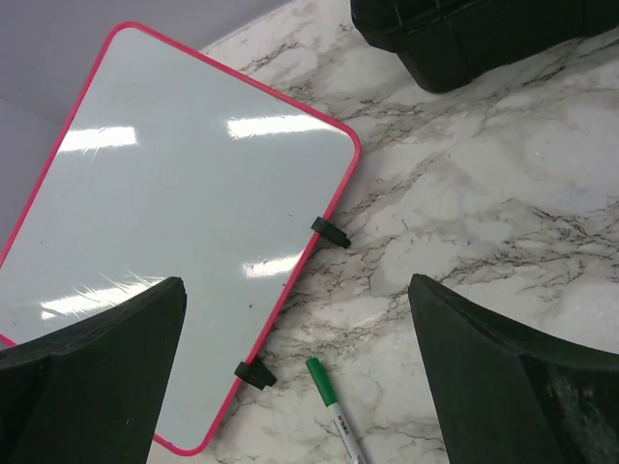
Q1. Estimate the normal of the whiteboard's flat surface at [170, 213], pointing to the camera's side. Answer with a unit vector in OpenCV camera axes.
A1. (-0.12, -0.01, -0.99)

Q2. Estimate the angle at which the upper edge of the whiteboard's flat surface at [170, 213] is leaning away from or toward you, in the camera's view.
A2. Away by 3°

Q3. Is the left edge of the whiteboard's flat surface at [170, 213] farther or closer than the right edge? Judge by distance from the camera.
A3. Farther

